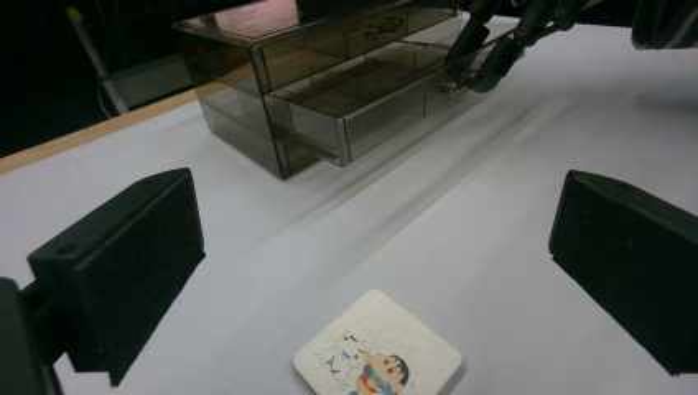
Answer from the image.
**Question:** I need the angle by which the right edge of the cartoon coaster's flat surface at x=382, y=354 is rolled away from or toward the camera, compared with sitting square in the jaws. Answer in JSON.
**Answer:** {"direction": "toward", "degrees": 5}

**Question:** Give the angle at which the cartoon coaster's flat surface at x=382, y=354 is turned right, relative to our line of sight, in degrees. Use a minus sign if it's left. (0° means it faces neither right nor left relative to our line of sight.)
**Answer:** -1

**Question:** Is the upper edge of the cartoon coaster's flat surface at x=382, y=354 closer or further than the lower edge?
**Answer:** Further.

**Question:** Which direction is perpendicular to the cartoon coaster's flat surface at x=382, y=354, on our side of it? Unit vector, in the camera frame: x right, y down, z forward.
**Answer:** [-0.09, -0.78, -0.62]

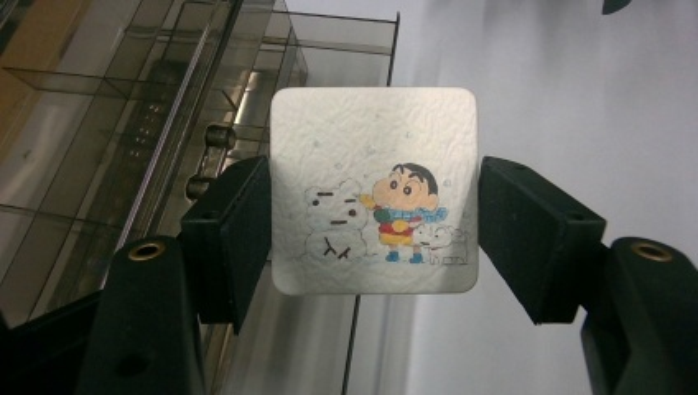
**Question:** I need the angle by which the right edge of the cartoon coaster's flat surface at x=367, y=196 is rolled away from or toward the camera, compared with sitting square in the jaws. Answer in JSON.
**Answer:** {"direction": "toward", "degrees": 1}

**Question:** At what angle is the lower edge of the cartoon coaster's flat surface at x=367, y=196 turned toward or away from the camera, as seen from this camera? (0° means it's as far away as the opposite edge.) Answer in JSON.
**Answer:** {"direction": "toward", "degrees": 2}

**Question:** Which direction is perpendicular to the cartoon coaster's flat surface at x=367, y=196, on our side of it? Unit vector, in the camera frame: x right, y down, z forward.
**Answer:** [-0.02, -0.03, -1.00]

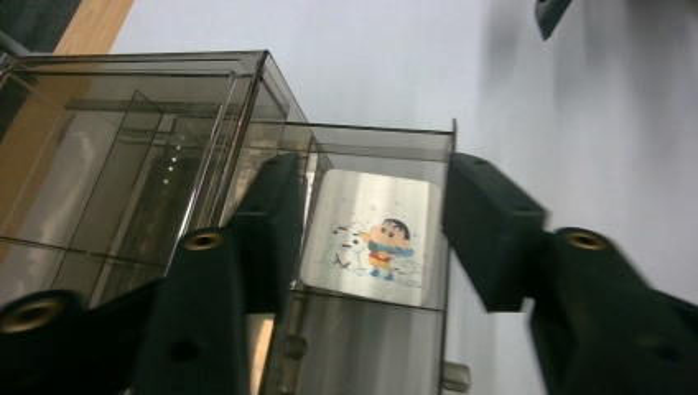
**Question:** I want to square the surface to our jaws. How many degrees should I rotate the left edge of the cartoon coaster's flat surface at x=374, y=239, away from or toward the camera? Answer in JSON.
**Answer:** {"turn": "toward", "degrees": 7}

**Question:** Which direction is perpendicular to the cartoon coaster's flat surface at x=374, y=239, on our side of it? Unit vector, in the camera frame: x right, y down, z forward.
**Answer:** [-0.12, -0.33, -0.93]

